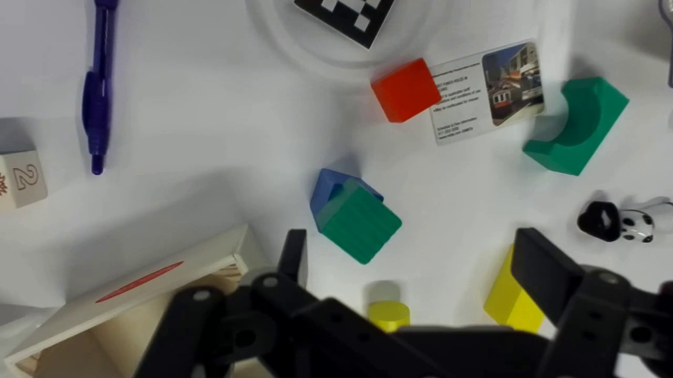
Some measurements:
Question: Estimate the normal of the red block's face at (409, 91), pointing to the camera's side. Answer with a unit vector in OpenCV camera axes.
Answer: (0.10, 0.22, -0.97)

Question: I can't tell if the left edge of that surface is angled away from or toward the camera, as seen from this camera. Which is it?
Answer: Toward.

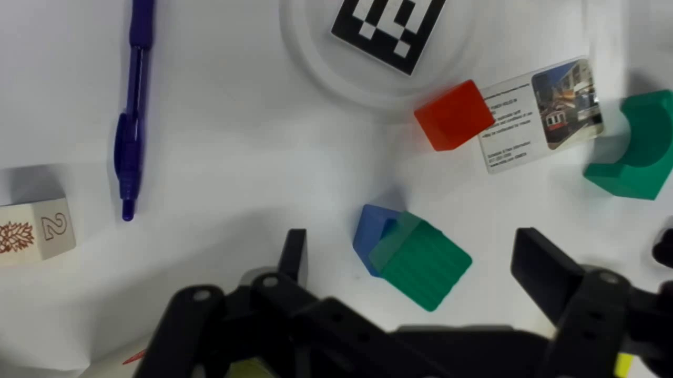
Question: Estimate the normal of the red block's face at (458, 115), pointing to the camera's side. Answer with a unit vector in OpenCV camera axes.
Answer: (0.05, 0.12, -0.99)

